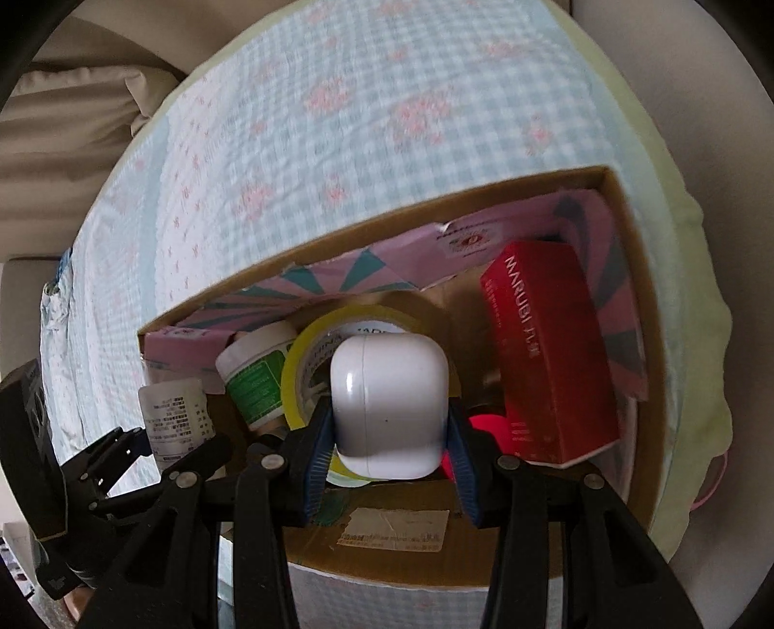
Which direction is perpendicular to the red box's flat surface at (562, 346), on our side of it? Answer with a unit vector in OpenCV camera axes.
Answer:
(-0.03, -0.35, -0.93)
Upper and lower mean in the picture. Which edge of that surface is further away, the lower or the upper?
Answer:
Upper.
